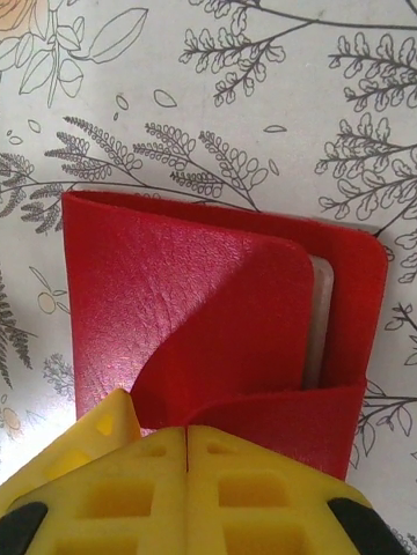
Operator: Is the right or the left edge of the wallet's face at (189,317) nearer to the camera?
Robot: right
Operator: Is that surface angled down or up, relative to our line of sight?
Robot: down
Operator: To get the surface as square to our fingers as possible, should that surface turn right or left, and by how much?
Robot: turn it 35° right
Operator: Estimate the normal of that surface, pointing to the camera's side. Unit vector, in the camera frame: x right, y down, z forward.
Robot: [-0.53, 0.30, -0.80]
